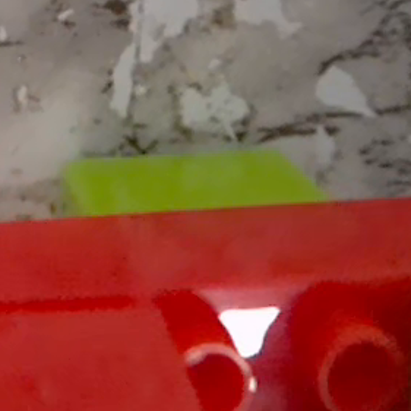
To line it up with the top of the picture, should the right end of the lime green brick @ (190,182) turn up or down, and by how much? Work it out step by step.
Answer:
Ends: right (321,176); left (64,188)
Result: turn it 3° down
